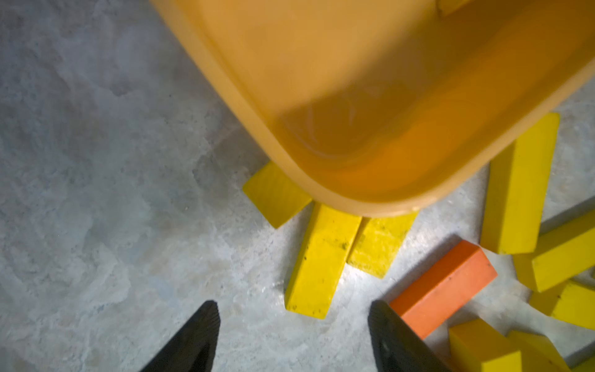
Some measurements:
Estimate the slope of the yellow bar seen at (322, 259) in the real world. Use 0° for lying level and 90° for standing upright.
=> 1°
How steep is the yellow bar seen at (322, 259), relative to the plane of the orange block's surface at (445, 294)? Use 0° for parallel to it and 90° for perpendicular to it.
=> 1°
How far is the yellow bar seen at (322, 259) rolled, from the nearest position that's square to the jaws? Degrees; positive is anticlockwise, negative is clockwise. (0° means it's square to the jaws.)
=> -20
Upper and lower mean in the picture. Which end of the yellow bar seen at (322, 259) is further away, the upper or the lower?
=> lower
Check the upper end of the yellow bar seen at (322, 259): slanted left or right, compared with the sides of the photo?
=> right
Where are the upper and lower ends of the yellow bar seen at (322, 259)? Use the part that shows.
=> (340, 208) and (301, 317)
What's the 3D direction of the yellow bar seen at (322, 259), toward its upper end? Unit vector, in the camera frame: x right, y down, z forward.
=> [0.33, -0.94, -0.11]
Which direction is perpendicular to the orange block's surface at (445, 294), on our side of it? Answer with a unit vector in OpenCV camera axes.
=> [0.11, 0.17, -0.98]
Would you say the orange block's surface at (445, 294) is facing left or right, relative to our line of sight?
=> right
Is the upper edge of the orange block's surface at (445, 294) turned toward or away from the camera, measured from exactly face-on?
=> toward
